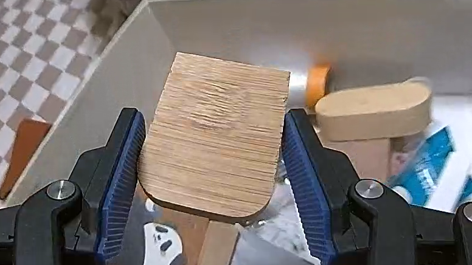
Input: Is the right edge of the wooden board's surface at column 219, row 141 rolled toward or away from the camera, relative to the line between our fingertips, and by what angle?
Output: 1° away.
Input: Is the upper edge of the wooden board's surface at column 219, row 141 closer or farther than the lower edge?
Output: Farther.
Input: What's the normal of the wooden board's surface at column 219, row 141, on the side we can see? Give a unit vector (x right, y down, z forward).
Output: [0.07, -0.43, -0.90]
